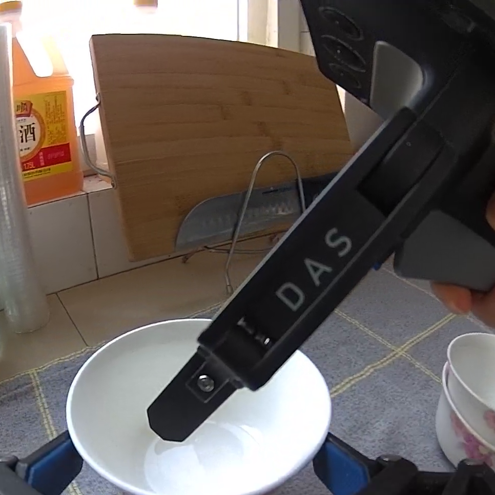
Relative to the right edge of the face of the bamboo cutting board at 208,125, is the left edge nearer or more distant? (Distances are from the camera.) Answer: Nearer.
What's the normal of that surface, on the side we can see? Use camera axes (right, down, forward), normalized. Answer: x=0.58, y=-0.05, z=-0.81
